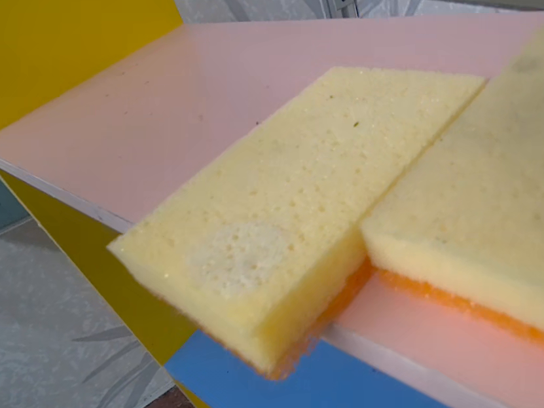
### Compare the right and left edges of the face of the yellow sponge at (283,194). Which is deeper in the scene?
Left

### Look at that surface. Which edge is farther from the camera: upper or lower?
Upper

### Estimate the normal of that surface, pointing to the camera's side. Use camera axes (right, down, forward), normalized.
x=-0.33, y=-0.77, z=-0.54

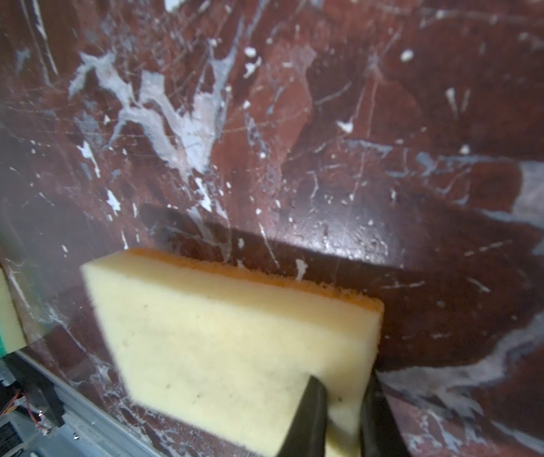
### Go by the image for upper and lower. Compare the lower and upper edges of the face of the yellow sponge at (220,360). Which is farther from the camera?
Lower

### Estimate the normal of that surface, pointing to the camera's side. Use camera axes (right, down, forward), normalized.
x=-0.54, y=0.32, z=-0.78

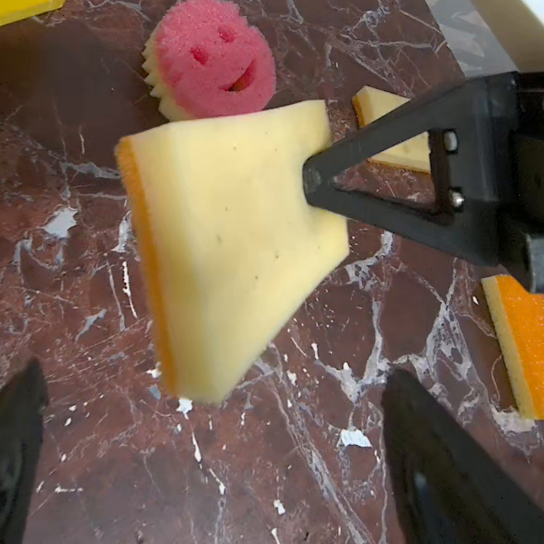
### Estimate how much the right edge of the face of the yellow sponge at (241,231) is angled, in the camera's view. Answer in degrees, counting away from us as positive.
60

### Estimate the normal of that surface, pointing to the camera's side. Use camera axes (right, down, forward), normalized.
x=0.89, y=-0.04, z=-0.45

